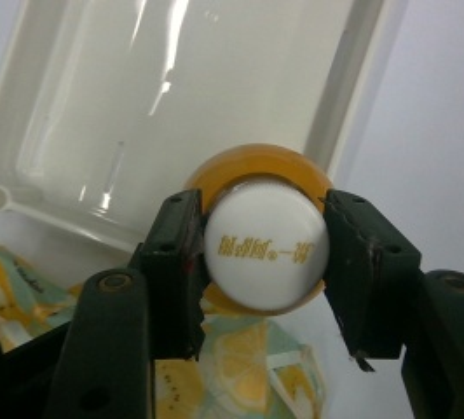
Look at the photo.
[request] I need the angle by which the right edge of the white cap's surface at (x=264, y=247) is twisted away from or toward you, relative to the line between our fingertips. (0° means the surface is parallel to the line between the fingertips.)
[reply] 2° toward me
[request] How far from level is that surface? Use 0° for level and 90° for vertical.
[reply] 3°
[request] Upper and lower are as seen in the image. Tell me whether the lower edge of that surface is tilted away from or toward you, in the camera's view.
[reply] Away from me
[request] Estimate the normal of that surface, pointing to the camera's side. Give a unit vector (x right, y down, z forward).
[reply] x=-0.03, y=0.07, z=-1.00
